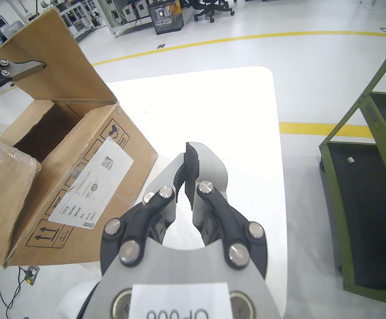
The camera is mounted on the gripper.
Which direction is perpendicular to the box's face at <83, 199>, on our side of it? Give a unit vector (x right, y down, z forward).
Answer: [0.92, 0.19, -0.36]
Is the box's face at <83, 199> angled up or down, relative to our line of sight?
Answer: Down.
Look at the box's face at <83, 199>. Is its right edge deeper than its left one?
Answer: Yes.
